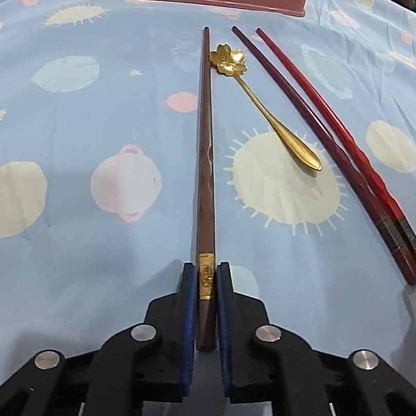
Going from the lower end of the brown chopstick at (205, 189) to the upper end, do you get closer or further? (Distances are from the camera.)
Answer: further
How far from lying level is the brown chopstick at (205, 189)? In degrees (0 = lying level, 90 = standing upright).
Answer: 2 degrees
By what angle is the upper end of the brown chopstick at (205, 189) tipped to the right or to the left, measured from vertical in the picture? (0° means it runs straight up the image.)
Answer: 0 degrees
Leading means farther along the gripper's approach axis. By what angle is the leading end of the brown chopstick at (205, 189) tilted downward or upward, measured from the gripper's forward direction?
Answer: 39 degrees upward
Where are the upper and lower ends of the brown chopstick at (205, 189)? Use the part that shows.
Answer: (205, 27) and (206, 351)
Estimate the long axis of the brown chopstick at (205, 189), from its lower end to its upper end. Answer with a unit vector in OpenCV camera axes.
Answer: (-0.01, -0.84, 0.54)
